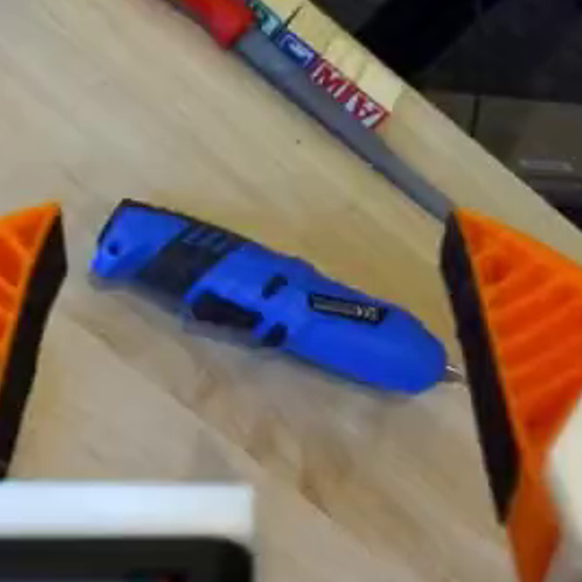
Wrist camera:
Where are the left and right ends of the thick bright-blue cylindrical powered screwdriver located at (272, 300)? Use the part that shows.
(102, 228) and (449, 376)
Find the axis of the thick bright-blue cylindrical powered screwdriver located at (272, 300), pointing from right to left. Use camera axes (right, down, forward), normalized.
(-0.87, -0.37, -0.32)
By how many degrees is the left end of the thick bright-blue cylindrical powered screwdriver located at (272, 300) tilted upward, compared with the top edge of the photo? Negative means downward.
23
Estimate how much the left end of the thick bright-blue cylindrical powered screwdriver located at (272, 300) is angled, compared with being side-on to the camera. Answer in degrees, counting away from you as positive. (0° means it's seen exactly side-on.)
-19
